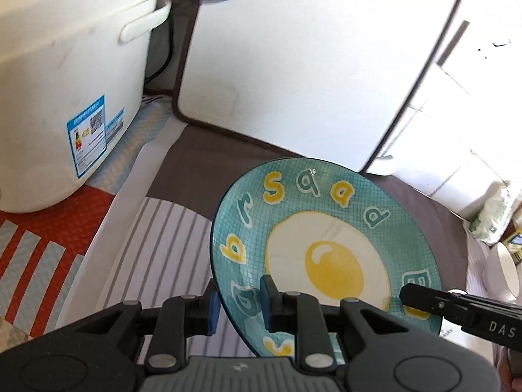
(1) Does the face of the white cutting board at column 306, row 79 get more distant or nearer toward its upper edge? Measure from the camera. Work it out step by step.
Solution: Normal (right, down, forward): x=-0.10, y=0.63, z=-0.77
Result: nearer
